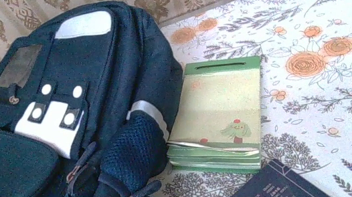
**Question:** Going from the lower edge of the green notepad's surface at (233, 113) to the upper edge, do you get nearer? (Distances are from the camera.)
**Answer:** No.

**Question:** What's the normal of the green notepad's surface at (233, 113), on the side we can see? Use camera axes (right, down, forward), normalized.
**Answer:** x=-0.27, y=-0.68, z=-0.68

